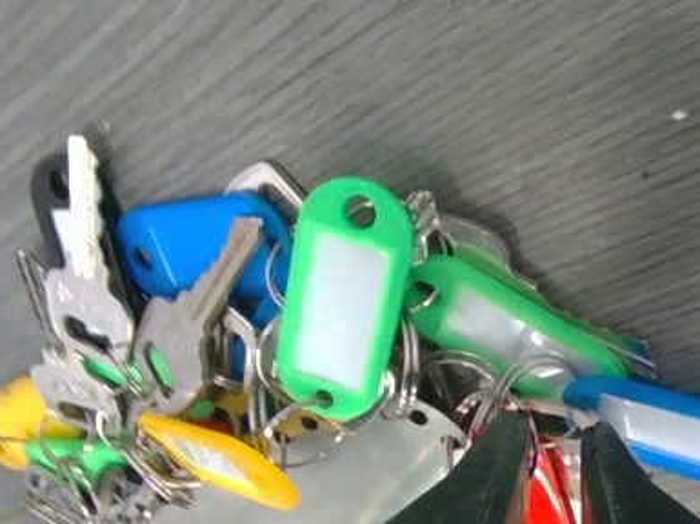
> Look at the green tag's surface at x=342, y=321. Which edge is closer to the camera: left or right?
Right.
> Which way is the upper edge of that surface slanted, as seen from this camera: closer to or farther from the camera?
Closer.
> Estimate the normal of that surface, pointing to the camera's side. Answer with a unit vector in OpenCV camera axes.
[-0.39, 0.31, -0.87]
